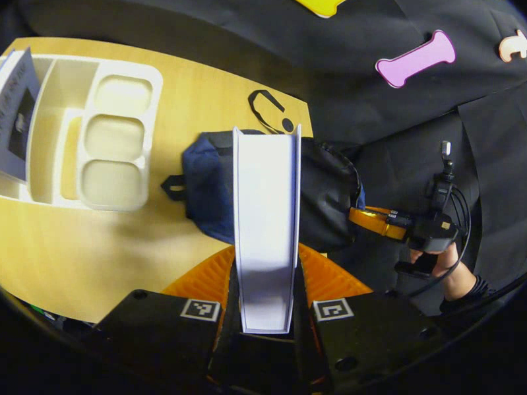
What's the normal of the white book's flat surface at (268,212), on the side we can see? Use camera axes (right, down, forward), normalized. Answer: (0.00, 0.17, -0.99)
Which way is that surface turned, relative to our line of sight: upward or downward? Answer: down
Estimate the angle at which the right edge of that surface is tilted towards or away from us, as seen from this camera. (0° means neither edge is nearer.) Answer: away by 2 degrees
